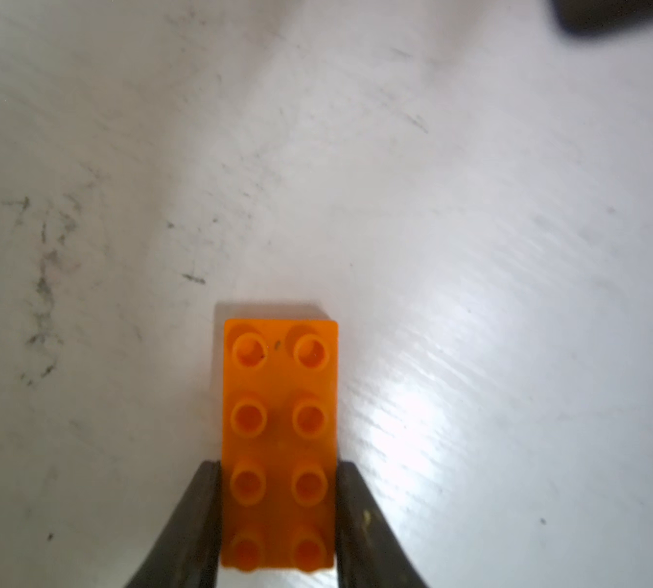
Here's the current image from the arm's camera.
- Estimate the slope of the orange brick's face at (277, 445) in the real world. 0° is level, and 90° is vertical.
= 3 degrees
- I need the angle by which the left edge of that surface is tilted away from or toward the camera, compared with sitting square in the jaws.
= away by 1 degree
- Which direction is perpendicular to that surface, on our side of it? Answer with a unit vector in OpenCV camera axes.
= (0.13, -0.02, -0.99)
